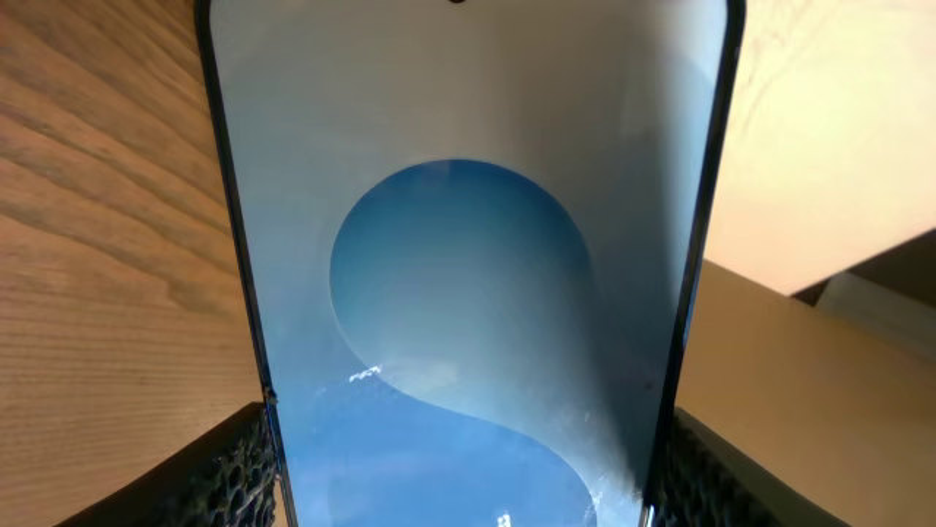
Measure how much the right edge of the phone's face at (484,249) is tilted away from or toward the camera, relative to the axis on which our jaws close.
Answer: 2 deg toward
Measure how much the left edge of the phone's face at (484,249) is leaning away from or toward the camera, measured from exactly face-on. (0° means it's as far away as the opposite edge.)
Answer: 0 deg
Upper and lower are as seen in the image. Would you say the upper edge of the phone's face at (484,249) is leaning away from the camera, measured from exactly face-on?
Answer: no
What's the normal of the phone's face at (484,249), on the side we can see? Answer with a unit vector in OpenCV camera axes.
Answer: (-0.04, 0.30, -0.95)
